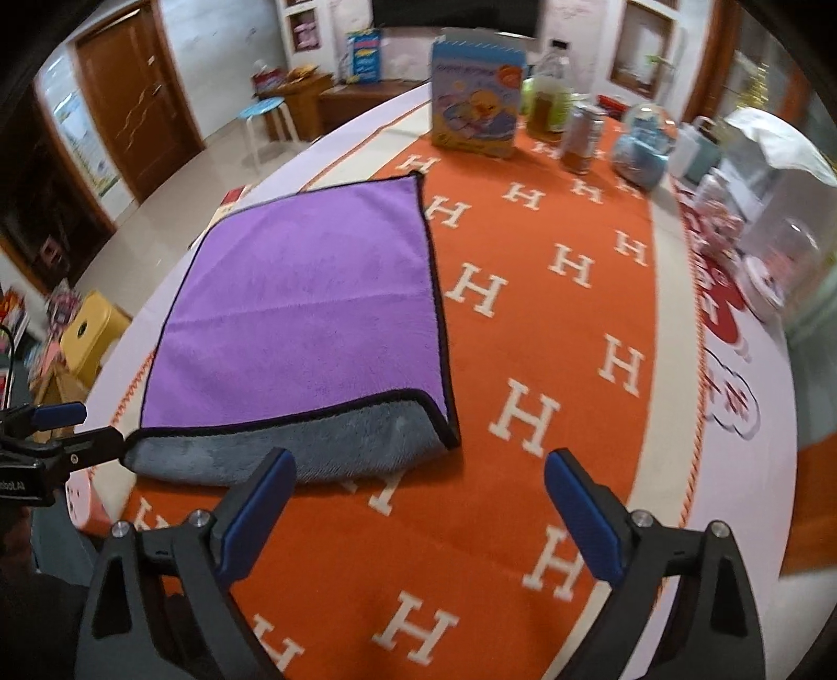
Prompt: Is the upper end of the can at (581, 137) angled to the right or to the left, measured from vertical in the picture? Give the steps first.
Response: Ends: upper (591, 104); lower (571, 171)
Result: right

